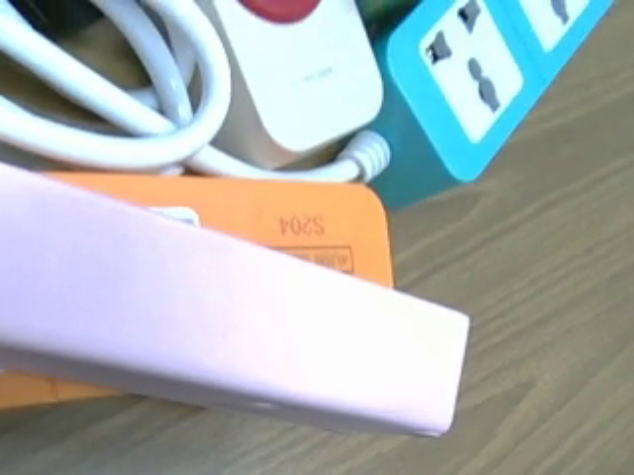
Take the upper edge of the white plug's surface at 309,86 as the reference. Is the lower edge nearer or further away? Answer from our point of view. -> nearer
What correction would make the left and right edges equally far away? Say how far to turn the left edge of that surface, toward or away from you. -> turn it away from me by 40 degrees
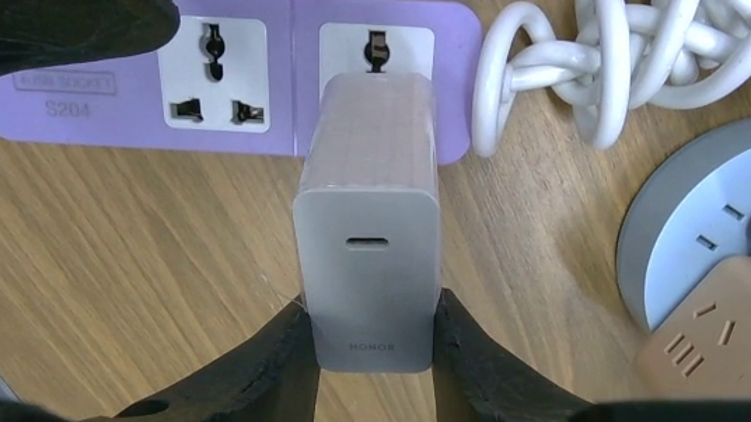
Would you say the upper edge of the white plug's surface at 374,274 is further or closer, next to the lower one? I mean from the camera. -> closer
